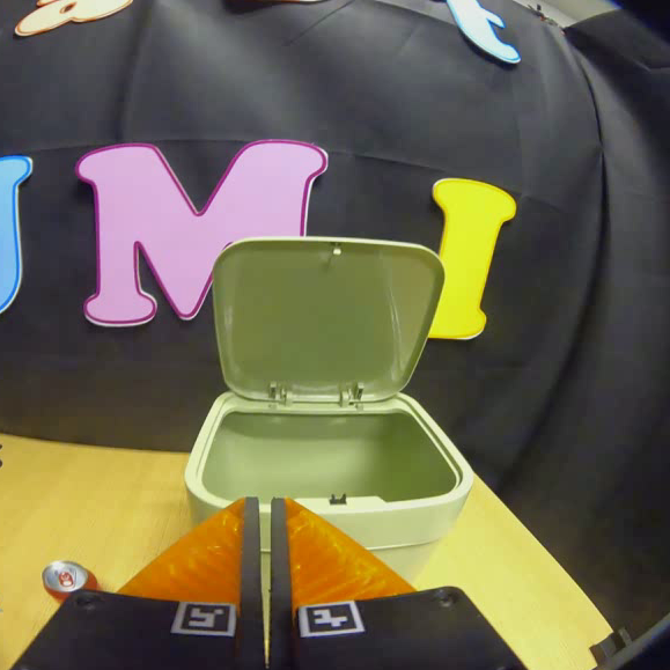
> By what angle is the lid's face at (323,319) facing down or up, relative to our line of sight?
down by 30 degrees
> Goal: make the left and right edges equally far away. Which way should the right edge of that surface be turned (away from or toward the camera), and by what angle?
turn it toward the camera by 7 degrees
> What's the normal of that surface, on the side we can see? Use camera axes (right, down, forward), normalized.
[0.12, 0.54, -0.83]
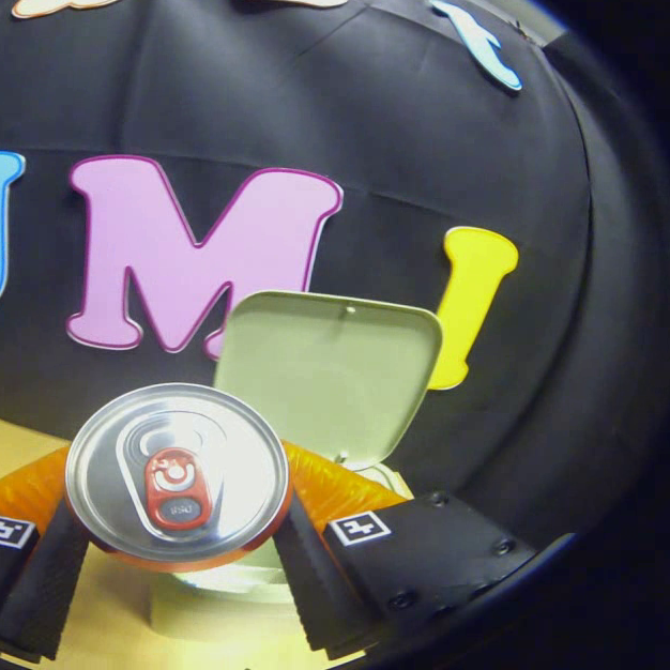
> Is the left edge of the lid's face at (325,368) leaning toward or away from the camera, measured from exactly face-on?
toward the camera
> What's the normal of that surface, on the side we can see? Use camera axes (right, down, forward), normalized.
[0.20, 0.31, -0.93]
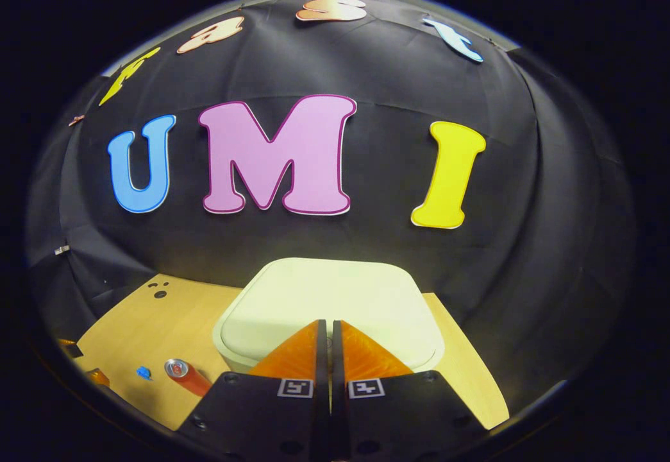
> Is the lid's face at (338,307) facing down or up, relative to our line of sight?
up
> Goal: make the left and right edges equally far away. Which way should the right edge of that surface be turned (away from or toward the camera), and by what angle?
turn it toward the camera by 6 degrees
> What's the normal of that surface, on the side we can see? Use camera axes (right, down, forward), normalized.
[0.05, -0.95, -0.30]
